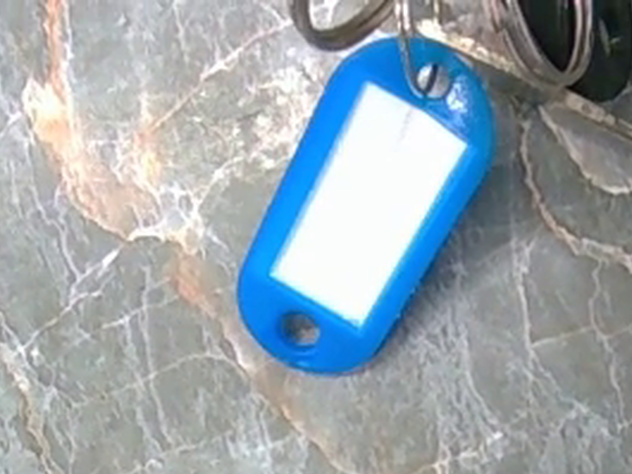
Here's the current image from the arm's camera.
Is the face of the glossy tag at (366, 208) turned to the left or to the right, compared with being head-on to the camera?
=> To the left.
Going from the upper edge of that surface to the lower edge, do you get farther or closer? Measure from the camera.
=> Farther.
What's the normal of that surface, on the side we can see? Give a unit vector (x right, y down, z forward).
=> [-0.27, 0.33, -0.91]
